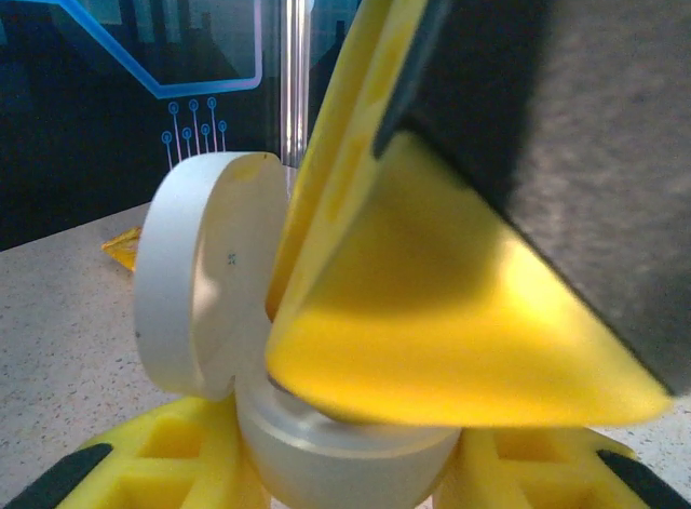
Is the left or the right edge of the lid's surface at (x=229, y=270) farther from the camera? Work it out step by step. Normal (right, down, forward): (0.99, 0.04, -0.10)
Result: Right
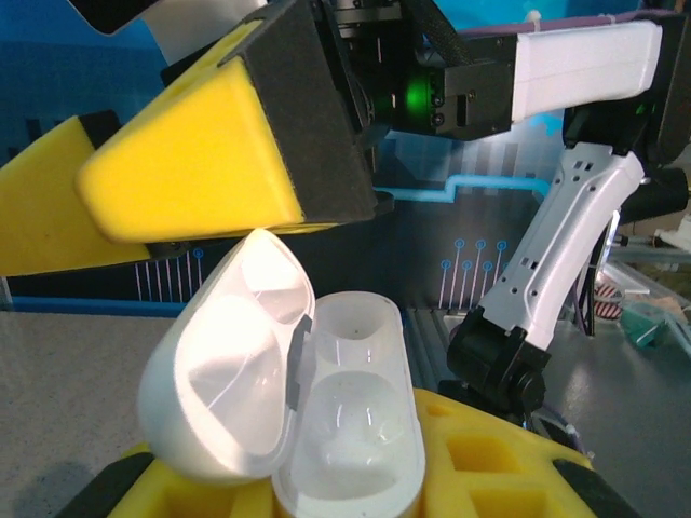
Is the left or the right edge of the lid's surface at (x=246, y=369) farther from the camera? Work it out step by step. Normal (right, down, forward): (0.82, -0.48, -0.31)
Result: Right
